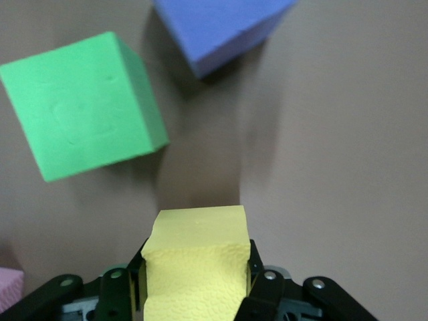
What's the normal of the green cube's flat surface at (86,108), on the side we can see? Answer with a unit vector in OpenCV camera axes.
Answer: x=0.03, y=0.17, z=-0.99
